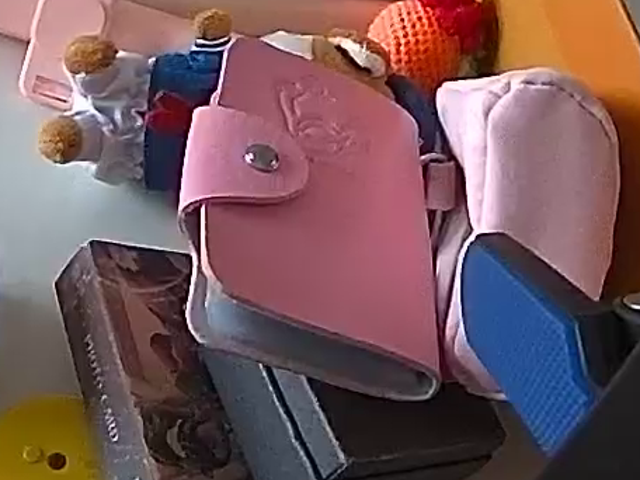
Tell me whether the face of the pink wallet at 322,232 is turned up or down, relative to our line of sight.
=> Up
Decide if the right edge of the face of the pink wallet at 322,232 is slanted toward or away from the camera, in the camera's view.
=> Away from the camera
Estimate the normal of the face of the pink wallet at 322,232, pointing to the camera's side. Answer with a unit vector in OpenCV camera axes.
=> x=0.48, y=-0.58, z=-0.65
